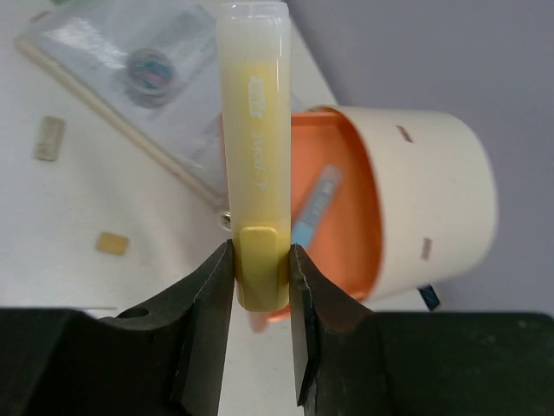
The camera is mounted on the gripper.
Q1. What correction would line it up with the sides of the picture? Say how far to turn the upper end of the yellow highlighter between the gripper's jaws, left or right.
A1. turn it right by 2°

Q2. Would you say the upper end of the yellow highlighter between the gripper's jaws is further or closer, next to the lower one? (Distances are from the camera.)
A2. closer

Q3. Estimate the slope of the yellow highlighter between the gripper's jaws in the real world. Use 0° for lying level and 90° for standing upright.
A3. 27°

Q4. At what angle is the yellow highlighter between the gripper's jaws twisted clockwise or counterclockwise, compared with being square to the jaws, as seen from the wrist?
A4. counterclockwise by 2°

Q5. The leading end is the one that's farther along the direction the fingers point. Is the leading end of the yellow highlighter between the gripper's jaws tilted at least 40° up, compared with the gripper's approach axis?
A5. yes

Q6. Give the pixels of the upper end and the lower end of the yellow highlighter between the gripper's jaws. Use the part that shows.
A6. (x=250, y=2) and (x=263, y=312)

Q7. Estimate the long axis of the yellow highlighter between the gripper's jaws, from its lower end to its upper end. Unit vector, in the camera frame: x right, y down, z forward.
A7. [-0.02, -0.93, -0.38]

